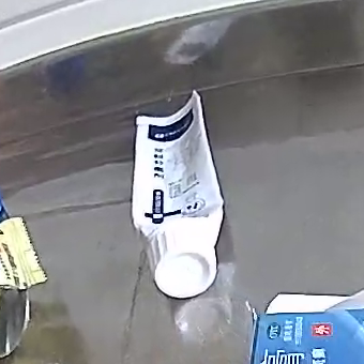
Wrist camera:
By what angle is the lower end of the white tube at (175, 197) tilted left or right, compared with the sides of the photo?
Right by 5 degrees
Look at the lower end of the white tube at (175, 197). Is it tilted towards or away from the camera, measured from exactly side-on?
Towards the camera
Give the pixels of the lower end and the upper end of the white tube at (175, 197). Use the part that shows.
(186, 299) and (167, 95)
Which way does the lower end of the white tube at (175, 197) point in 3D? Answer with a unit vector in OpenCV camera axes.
[0.05, 0.41, -0.91]
